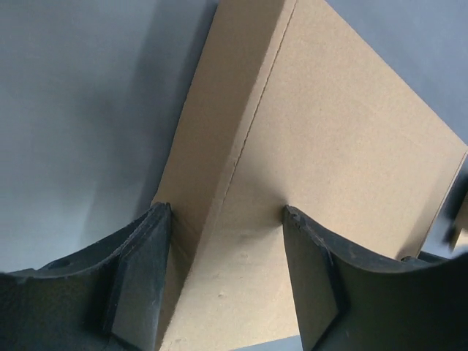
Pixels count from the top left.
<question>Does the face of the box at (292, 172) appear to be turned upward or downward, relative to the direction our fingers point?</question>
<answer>upward</answer>
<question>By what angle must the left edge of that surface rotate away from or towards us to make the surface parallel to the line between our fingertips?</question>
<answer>turn it 32° away from us</answer>
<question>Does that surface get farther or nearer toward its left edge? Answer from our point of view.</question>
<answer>nearer</answer>
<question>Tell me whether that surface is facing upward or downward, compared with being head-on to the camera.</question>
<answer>downward</answer>
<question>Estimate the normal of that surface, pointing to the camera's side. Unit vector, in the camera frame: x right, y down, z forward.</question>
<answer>(0.54, 0.31, -0.78)</answer>
